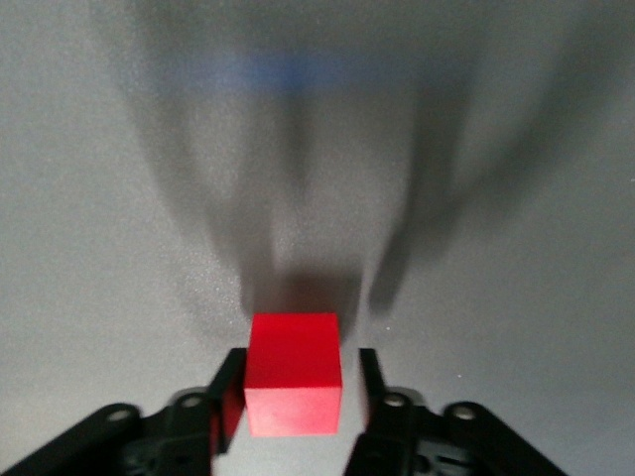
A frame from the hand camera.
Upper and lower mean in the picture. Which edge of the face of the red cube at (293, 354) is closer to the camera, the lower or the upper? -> lower
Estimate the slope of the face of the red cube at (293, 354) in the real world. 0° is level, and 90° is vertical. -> 89 degrees
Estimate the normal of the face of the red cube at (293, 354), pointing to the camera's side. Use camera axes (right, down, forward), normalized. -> [0.03, -0.79, -0.61]
